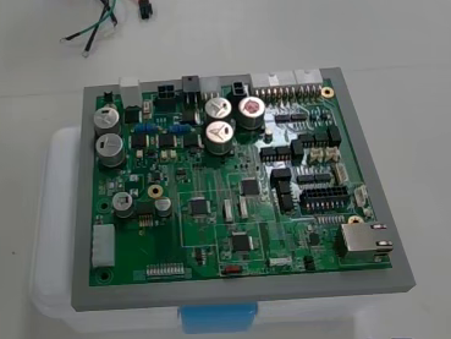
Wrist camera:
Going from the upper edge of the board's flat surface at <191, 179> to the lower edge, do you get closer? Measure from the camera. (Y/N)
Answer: Y
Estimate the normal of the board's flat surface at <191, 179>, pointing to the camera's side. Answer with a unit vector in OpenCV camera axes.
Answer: x=0.04, y=-0.48, z=-0.88
